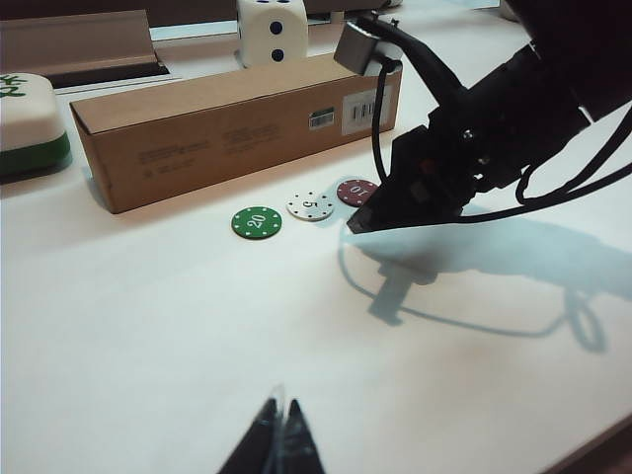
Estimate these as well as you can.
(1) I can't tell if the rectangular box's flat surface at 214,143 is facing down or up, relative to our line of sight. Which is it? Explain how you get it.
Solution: Normal (right, down, forward): (0.57, 0.51, -0.65)
Result: down
